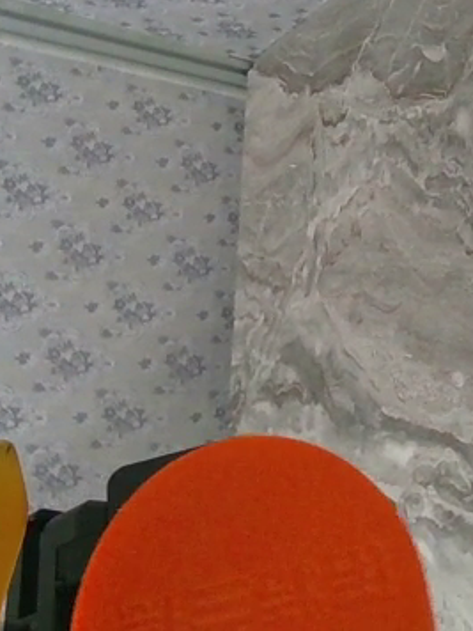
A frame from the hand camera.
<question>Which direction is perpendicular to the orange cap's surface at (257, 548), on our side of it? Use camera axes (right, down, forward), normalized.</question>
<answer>x=-0.08, y=-0.42, z=-0.90</answer>
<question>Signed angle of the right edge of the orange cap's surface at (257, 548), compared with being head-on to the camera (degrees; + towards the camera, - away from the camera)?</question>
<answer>3</answer>
